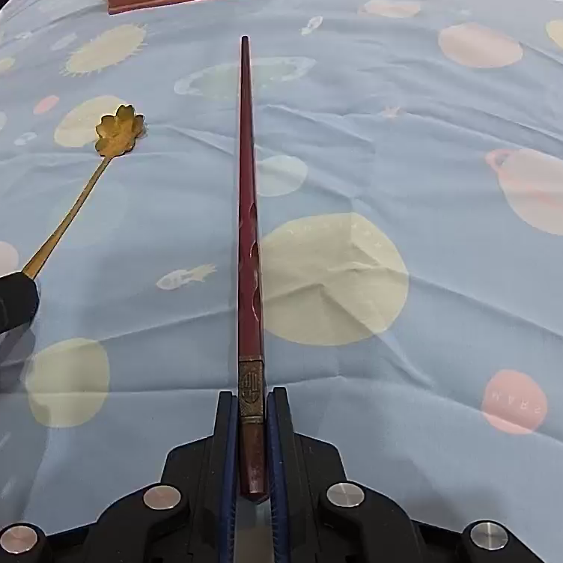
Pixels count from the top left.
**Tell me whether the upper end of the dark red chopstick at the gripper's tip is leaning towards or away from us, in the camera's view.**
Away

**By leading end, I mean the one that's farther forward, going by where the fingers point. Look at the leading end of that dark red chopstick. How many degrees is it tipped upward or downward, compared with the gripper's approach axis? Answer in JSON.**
{"direction": "up", "degrees": 40}

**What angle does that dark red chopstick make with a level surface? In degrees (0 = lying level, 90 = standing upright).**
2°

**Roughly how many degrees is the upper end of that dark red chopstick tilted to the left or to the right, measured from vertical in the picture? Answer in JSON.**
{"direction": "left", "degrees": 1}

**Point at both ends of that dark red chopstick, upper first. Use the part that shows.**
(244,36) and (254,501)

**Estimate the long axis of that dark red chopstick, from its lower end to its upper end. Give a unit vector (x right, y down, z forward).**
(-0.06, -0.80, 0.59)

